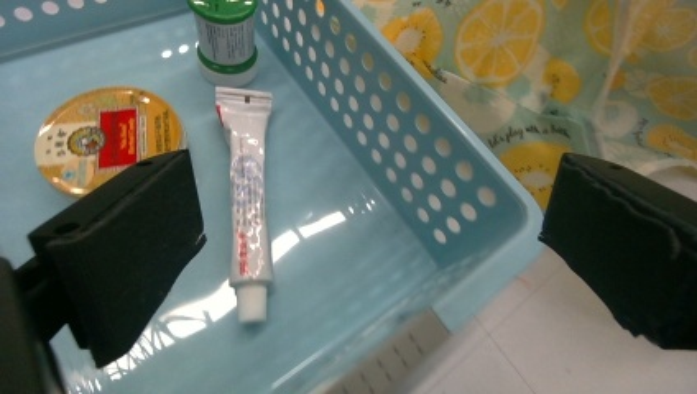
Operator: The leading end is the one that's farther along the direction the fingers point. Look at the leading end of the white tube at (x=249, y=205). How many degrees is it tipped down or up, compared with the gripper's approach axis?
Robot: Up by 46 deg
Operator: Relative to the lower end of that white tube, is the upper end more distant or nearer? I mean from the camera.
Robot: More distant
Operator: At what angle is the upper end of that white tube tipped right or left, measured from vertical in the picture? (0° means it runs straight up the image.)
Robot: Left by 2 deg
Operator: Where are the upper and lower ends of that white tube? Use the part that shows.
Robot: (x=245, y=89) and (x=253, y=323)
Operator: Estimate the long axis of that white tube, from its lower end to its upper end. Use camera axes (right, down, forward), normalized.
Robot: (-0.15, -0.89, 0.43)
